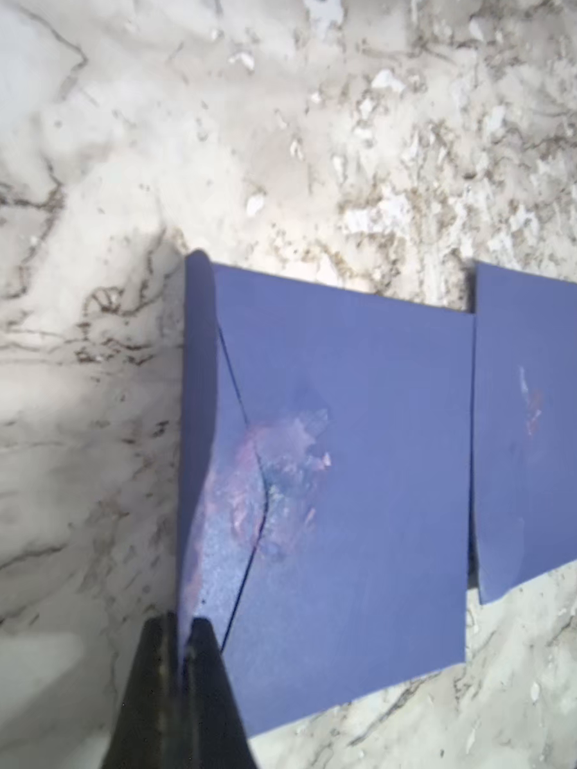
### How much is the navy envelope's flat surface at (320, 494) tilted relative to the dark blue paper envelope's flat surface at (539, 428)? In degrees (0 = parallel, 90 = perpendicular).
1 degree

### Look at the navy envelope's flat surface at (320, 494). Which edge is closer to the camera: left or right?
Left

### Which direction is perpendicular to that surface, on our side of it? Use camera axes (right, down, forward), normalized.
[0.66, -0.02, -0.75]

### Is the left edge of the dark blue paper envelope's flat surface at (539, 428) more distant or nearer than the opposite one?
Nearer

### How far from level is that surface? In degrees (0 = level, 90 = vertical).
1 degree

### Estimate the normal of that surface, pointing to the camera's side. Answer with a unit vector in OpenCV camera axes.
[0.67, 0.00, -0.75]

